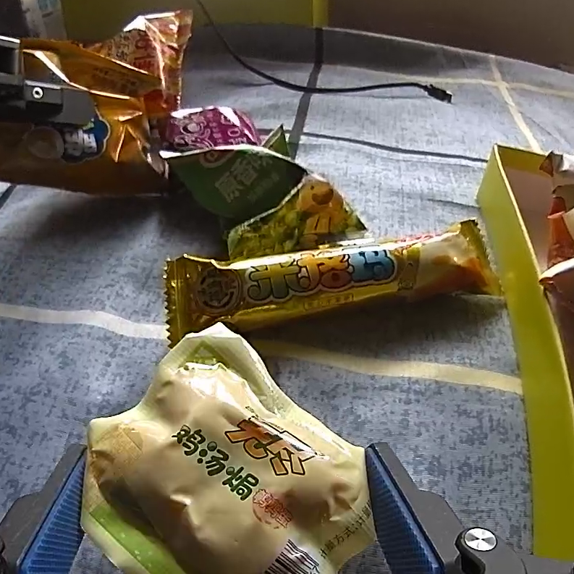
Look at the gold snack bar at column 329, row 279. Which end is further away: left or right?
the right end
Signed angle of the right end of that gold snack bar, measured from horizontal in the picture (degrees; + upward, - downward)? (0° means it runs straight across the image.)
9
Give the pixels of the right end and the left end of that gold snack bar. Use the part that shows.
column 494, row 254 and column 164, row 307
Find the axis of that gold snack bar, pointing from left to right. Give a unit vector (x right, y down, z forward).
(0.97, -0.17, 0.16)
